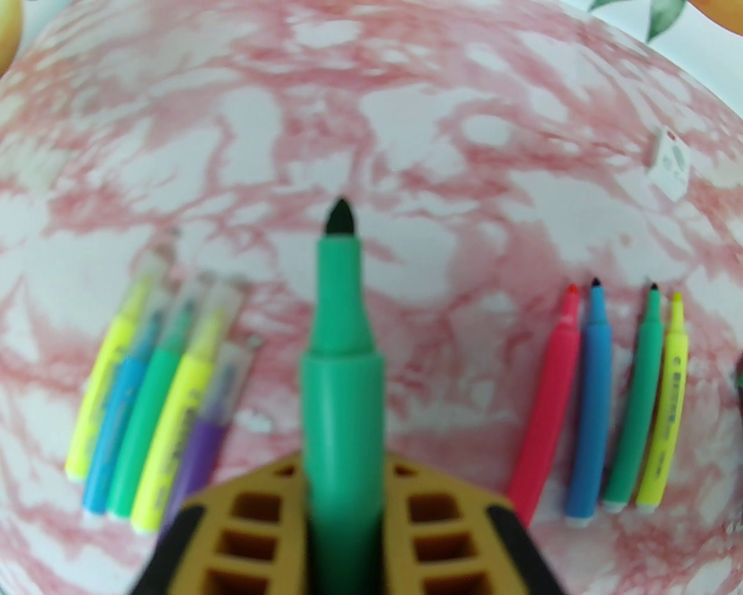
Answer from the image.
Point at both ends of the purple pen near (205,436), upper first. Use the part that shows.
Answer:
(250,332) and (166,538)
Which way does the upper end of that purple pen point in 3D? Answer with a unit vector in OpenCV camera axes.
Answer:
(0.35, -0.89, 0.30)
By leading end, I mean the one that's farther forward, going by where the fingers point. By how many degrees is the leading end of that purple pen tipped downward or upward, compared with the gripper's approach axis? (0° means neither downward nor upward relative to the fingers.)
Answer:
43° up
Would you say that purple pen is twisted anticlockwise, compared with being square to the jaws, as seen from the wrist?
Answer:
nope
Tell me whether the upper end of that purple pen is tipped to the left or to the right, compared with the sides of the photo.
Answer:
right
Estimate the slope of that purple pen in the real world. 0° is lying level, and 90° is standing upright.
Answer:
3°
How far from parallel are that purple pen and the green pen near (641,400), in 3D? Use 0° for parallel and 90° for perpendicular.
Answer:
3°
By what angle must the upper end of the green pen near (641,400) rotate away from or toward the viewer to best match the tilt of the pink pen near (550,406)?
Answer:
0°
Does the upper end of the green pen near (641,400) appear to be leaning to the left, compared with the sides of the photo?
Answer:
nope
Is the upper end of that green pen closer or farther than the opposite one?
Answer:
farther
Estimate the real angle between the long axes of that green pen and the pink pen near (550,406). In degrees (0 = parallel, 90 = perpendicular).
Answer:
1°
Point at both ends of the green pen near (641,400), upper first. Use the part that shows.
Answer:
(652,283) and (612,513)
